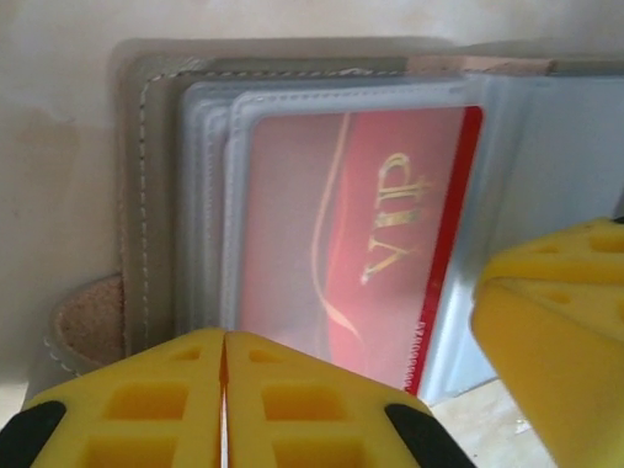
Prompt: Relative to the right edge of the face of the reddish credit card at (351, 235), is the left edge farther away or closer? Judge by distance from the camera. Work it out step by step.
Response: Normal (right, down, forward): x=0.55, y=0.40, z=-0.74
Result: Closer

